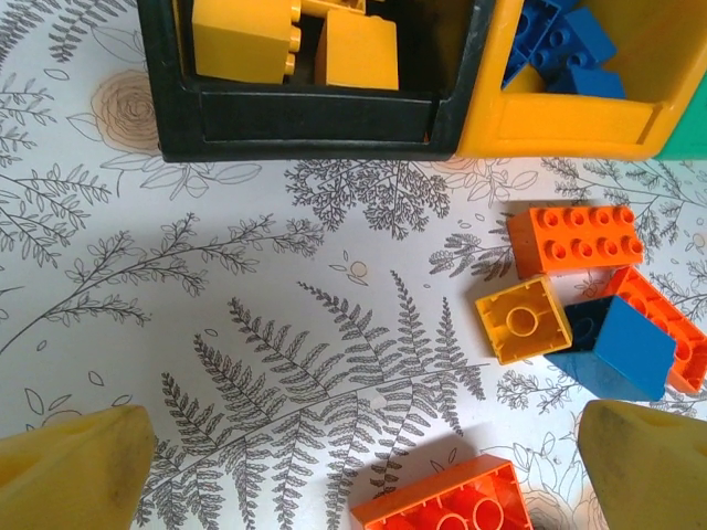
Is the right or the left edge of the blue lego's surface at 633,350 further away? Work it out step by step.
Normal (right, down, forward): x=0.26, y=-0.23, z=-0.94
Result: right
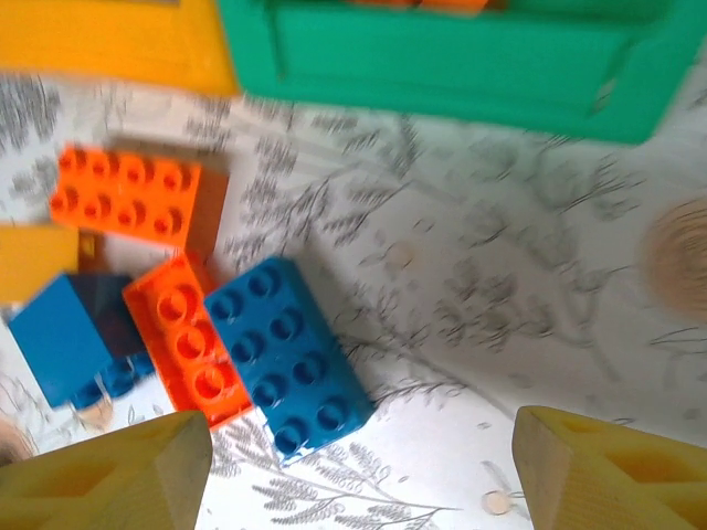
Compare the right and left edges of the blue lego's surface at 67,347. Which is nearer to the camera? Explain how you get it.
Normal (right, down, forward): x=-0.24, y=-0.04, z=-0.97
Result: right
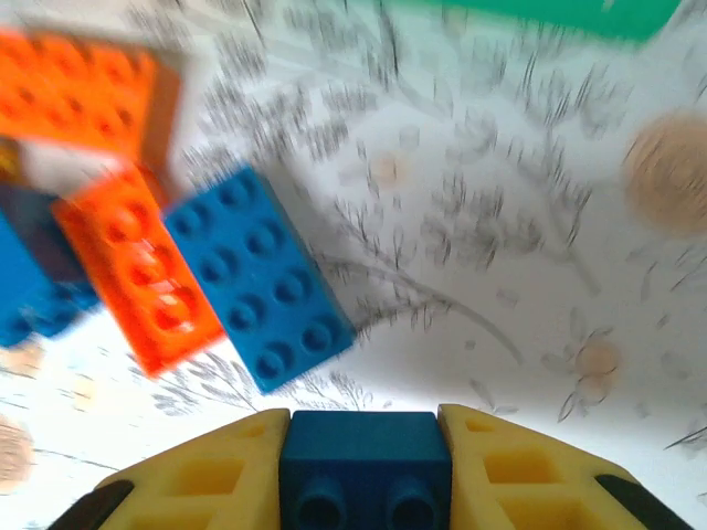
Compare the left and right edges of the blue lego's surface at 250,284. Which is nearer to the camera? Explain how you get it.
Normal (right, down, forward): x=-0.08, y=-0.01, z=-1.00
Result: right
